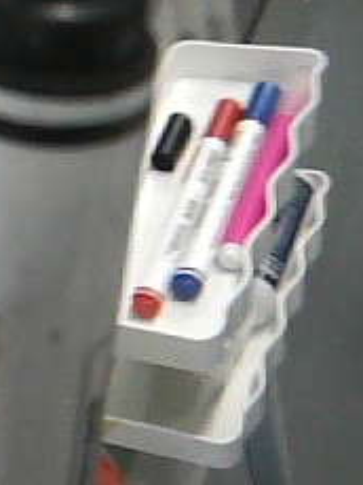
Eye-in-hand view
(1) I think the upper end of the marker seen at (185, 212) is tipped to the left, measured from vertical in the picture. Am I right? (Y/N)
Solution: N
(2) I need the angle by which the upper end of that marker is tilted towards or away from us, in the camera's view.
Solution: 40 degrees away
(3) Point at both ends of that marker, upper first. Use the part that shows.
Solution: (235, 101) and (138, 318)
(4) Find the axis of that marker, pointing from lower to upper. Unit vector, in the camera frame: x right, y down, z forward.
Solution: [0.31, -0.72, 0.62]
